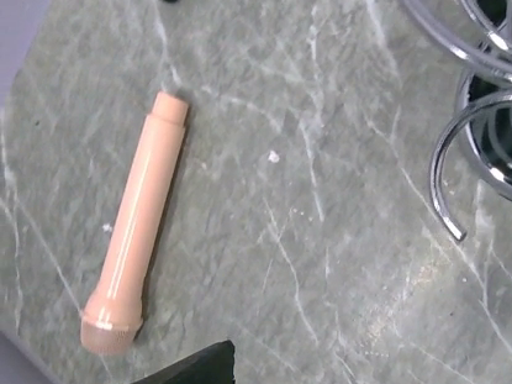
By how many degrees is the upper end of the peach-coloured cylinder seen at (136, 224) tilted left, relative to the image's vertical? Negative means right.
-15
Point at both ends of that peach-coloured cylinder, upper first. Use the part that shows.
(171, 96) and (101, 353)
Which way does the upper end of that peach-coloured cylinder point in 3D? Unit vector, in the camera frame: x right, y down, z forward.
(0.31, -0.95, -0.02)
